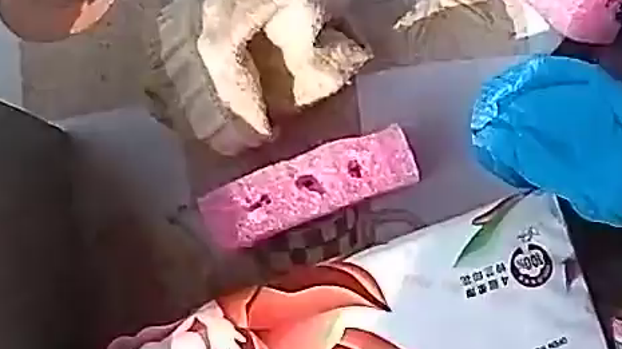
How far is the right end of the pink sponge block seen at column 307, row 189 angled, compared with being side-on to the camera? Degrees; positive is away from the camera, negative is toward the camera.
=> -3
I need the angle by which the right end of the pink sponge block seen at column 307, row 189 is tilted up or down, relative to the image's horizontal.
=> 21 deg up
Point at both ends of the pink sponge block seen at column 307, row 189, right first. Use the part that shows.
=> column 410, row 150 and column 205, row 227
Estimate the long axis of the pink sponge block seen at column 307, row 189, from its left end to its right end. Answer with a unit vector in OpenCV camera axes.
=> [0.94, -0.35, -0.05]
